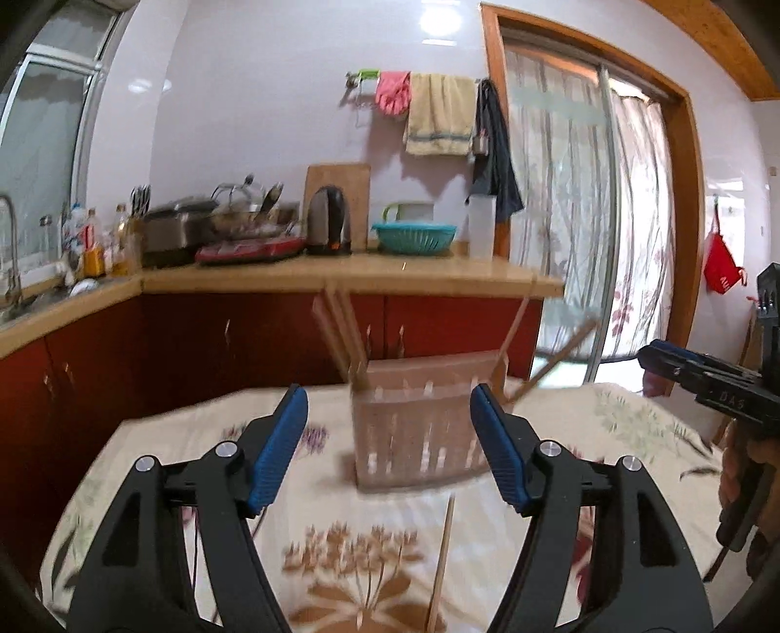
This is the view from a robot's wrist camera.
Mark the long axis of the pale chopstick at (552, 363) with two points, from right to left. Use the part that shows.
(595, 319) and (506, 404)
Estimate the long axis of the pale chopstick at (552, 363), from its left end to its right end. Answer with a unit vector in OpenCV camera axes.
[0.53, -0.71, -0.47]
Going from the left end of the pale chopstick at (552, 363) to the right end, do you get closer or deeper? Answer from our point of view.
Closer
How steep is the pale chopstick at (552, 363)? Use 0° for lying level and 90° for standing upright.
55 degrees
